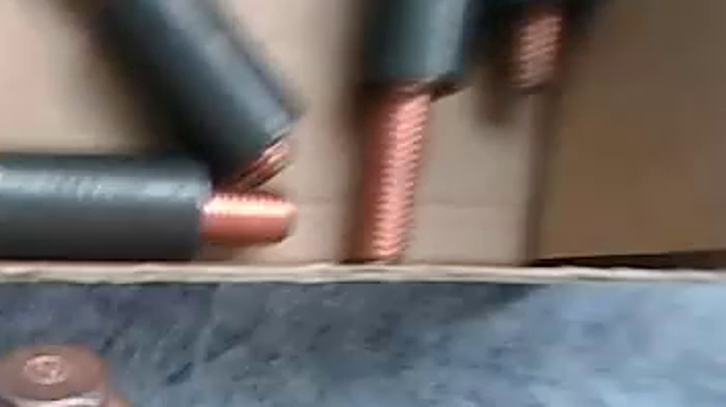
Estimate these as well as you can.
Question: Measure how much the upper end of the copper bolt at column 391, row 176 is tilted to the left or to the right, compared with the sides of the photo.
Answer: right by 6 degrees

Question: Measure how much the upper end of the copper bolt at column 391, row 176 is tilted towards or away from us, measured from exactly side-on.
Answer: towards by 1 degree

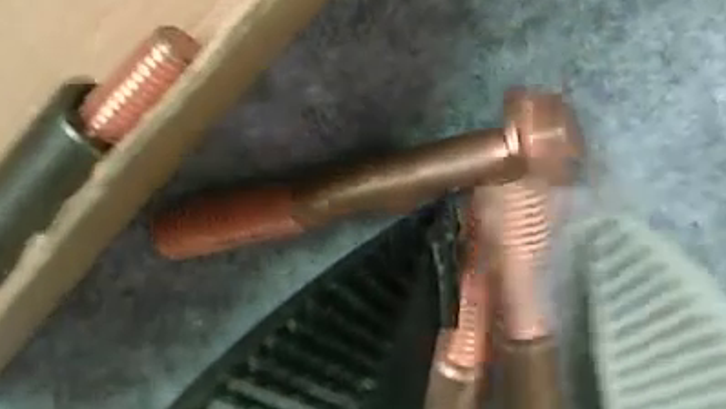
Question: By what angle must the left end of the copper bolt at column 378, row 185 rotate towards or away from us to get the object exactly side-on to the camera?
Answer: turn it towards us by 24 degrees

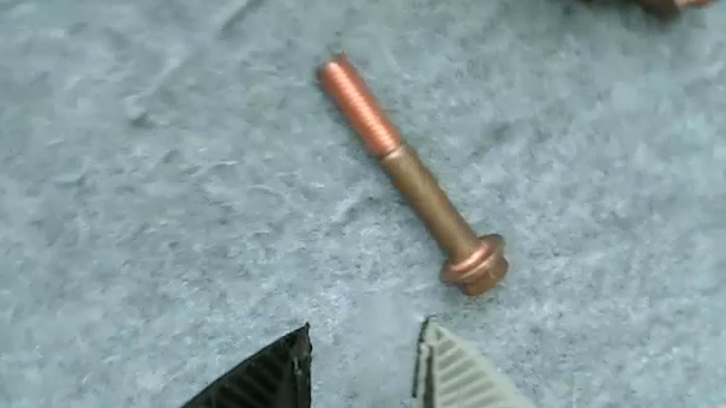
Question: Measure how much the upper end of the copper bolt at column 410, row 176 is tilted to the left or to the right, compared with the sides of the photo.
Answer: left by 36 degrees

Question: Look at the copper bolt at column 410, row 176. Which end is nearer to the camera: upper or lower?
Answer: upper

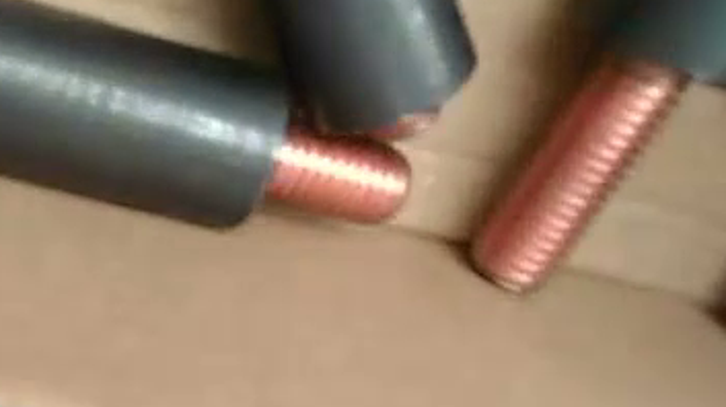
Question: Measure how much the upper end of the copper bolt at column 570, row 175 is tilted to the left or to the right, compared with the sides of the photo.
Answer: right by 38 degrees

